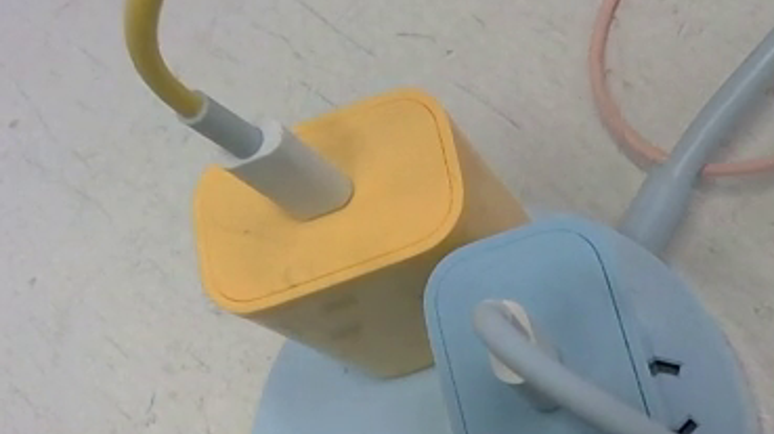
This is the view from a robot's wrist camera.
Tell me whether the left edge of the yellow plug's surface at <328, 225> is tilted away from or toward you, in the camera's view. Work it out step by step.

Normal (right, down, forward): [-0.43, -0.39, -0.82]
Result: Away from me

